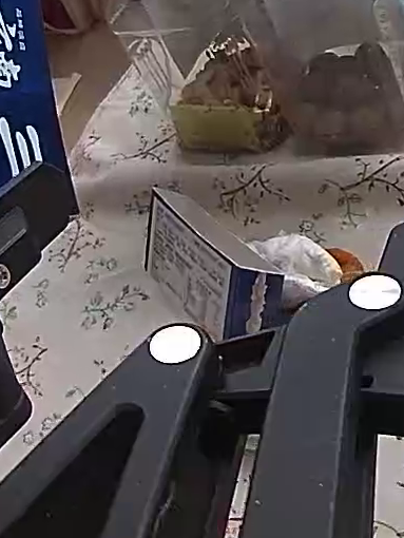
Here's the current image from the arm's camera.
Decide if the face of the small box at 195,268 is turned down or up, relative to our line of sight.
down
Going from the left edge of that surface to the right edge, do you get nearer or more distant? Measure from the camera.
nearer
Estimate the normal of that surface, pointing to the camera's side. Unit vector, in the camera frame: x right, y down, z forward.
x=-0.84, y=0.14, z=-0.53
